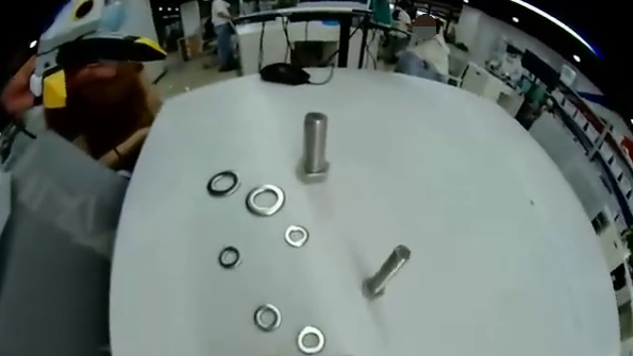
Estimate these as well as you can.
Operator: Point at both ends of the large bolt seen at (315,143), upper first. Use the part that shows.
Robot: (314,112) and (314,175)
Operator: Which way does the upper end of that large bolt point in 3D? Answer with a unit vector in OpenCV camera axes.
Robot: x=0.01, y=-0.74, z=-0.68
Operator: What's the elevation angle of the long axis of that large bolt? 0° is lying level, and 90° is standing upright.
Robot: 88°
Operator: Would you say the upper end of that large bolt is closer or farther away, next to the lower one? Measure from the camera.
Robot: closer
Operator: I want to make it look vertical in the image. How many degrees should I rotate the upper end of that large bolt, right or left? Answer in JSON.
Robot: {"turn": "none", "degrees": 0}
